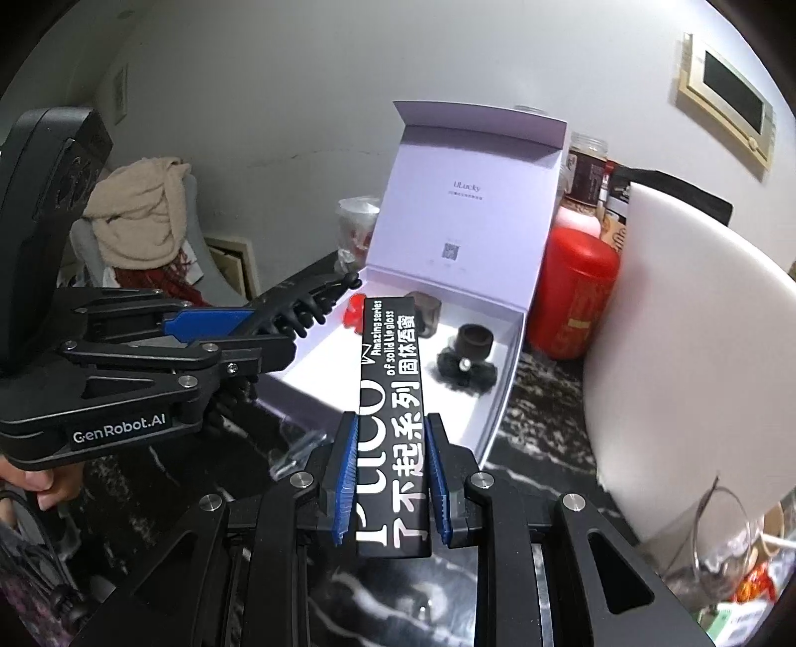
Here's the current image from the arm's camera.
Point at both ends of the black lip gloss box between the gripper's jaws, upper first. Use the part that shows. x=385, y=297 and x=395, y=558
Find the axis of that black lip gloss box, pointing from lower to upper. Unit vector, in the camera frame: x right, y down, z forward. [-0.05, -0.76, 0.64]
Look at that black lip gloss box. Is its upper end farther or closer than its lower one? Farther.
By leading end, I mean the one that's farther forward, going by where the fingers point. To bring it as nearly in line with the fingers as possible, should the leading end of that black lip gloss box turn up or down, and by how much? Turn it down by 38°.
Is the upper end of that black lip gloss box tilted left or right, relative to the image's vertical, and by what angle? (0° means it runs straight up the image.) Left by 2°.
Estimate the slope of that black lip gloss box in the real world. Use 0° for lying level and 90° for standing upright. 14°.
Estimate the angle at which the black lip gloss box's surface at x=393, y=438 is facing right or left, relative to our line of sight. Left by 2°.
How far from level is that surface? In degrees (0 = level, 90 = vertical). 15°.
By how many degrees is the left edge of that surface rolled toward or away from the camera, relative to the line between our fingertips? Away from the camera by 2°.
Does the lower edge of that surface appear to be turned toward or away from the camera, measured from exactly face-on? Toward the camera.
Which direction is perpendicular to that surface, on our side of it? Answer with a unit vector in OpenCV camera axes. [-0.02, -0.64, -0.77]
